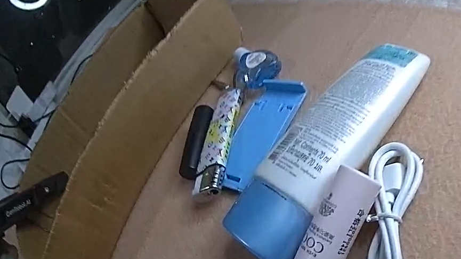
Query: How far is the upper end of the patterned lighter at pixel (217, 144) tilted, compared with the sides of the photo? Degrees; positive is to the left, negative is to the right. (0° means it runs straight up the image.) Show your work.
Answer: Ends: upper (234, 87); lower (204, 201)
Result: -14
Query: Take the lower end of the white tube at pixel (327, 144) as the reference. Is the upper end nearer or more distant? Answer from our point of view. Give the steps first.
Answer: Ends: upper (416, 47); lower (246, 247)
Axis, lower to upper (right, down, forward): x=0.68, y=-0.71, z=0.17
Result: more distant
